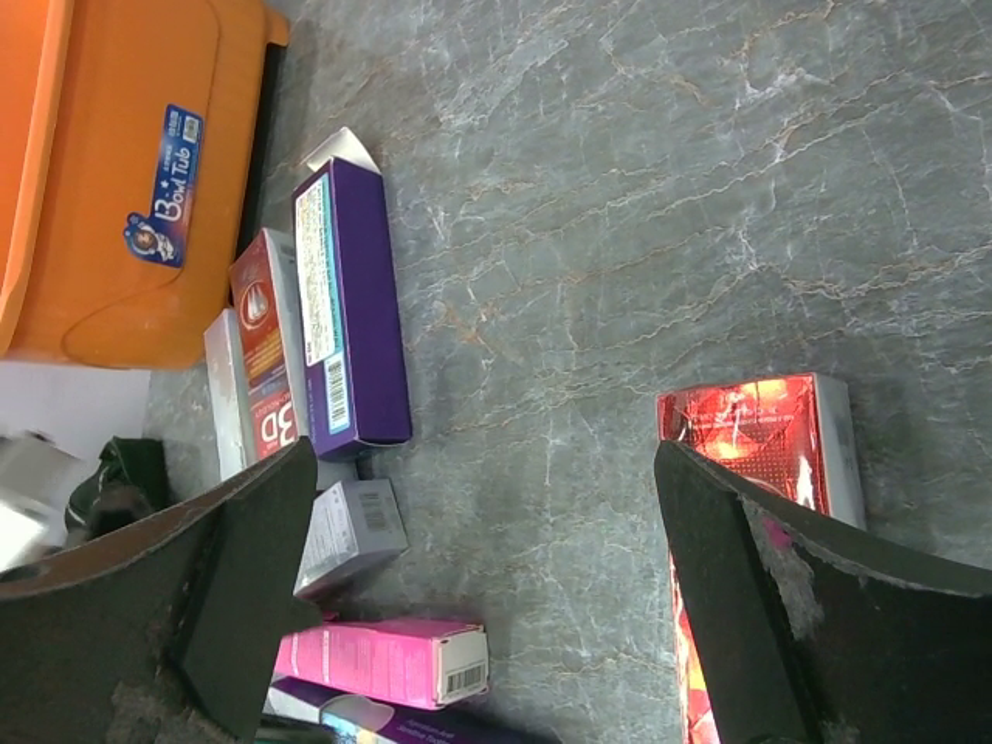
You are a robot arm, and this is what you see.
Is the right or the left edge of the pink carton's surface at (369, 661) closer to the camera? The right edge
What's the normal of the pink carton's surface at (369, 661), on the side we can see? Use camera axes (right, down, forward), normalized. [-0.64, -0.17, -0.75]
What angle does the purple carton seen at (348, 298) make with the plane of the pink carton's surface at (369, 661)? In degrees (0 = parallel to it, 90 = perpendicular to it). 2°
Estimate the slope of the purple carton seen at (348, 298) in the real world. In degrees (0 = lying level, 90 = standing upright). 1°
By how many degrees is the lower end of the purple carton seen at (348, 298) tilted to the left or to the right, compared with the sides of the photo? To the right by 4°
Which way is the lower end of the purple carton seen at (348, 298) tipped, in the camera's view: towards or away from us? Towards us
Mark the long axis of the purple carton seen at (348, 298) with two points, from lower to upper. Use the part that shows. (360, 457) and (337, 129)
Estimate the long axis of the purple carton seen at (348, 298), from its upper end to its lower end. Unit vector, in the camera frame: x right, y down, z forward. [0.13, 0.95, -0.28]
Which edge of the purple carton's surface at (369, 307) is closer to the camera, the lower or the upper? The lower edge
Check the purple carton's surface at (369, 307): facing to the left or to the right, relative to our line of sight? To the right
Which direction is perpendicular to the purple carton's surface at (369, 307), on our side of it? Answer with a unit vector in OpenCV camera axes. [0.67, -0.31, -0.67]
